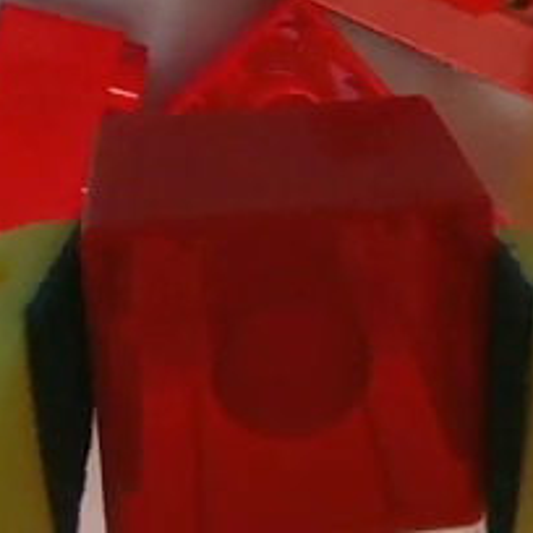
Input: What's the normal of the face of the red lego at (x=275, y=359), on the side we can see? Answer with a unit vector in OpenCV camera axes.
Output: (0.09, 0.38, -0.92)
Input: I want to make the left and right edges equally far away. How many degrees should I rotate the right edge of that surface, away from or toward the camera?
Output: Turn it 6 degrees toward the camera.
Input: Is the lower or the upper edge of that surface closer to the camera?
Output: The upper edge.
